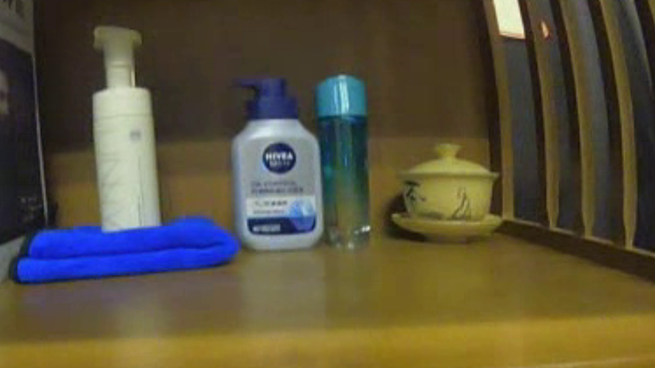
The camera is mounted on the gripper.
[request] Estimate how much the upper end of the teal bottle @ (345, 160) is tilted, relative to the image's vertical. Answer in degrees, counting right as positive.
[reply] -4
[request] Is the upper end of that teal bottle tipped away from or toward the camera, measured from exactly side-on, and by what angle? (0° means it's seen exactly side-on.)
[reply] Toward by 3°.
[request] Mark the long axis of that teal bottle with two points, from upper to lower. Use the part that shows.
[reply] (338, 75) and (349, 246)
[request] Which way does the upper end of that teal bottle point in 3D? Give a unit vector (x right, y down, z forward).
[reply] [-0.04, -0.99, -0.09]
